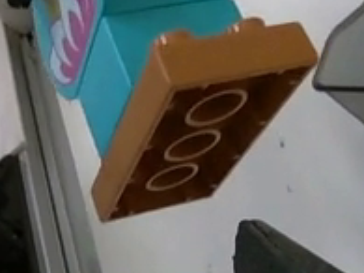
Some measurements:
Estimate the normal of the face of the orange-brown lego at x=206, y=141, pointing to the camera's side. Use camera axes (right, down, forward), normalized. [0.36, 0.84, -0.41]
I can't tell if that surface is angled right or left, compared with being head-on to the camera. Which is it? Right.
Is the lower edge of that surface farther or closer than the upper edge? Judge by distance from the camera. Farther.
